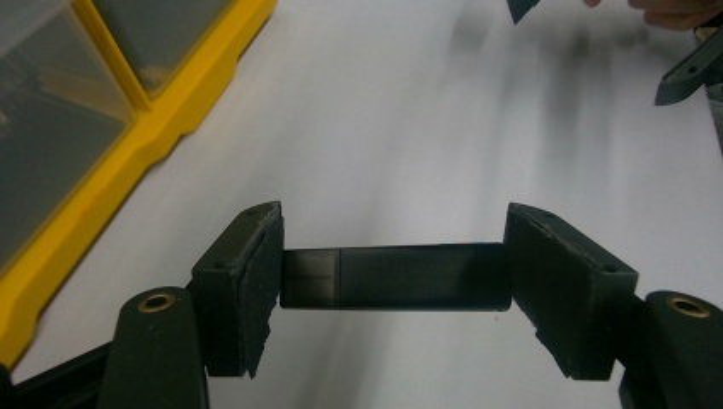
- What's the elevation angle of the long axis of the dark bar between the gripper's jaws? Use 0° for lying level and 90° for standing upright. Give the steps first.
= Ends: left (281, 279); right (509, 279)
Axis, right to left (right, down, forward): x=-1.00, y=0.01, z=0.04
Up: x=0.08, y=-0.49, z=-0.87
Result: 7 degrees.
